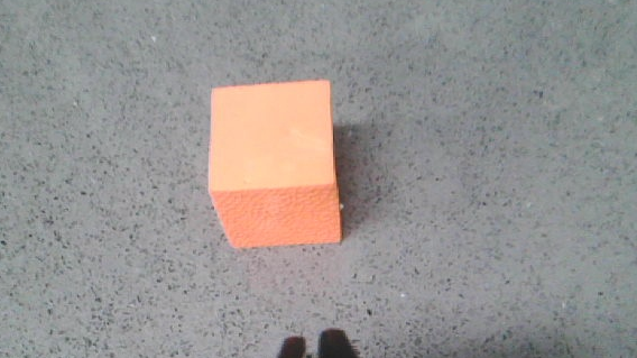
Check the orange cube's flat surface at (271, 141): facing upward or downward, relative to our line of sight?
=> upward
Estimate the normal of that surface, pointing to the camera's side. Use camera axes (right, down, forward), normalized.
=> [-0.05, -0.56, -0.83]
